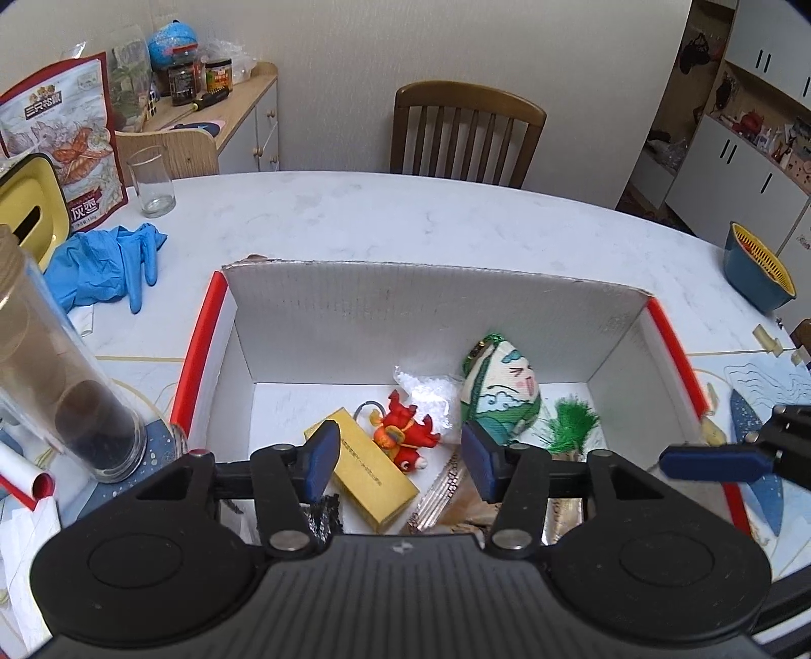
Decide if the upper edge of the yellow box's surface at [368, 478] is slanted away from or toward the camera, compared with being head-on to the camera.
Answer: away from the camera
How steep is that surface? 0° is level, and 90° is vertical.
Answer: 1°
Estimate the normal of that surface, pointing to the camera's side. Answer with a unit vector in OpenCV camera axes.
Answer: (0.12, -0.63, -0.77)
